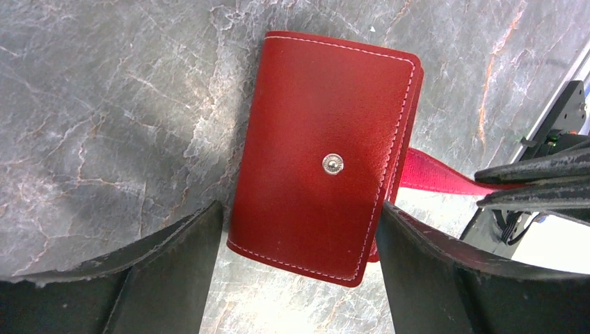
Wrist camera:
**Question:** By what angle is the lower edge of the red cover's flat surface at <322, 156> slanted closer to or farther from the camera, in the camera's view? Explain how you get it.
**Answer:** Normal (right, down, forward): x=-0.19, y=0.07, z=-0.98
Result: farther by 2°

